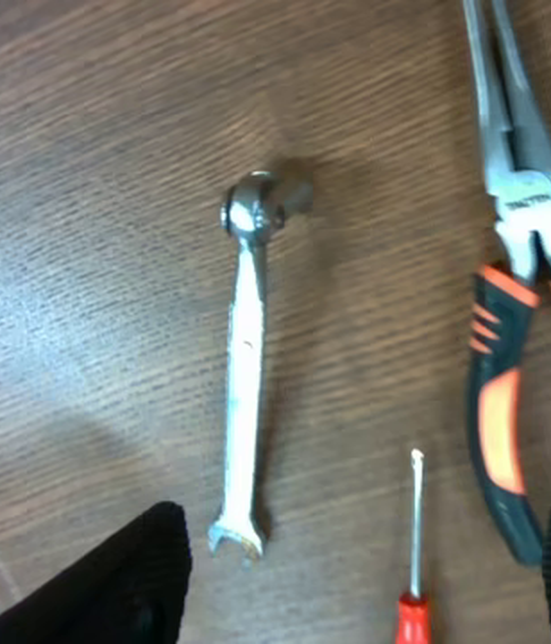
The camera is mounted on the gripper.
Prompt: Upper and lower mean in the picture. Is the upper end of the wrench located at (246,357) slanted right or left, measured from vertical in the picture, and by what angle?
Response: 3 degrees right

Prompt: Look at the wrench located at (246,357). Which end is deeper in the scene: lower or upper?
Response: the lower end

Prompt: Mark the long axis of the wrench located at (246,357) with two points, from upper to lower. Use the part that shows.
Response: (255,164) and (237,558)

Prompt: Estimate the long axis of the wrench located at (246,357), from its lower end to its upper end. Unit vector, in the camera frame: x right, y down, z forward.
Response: x=0.06, y=-0.88, z=-0.47

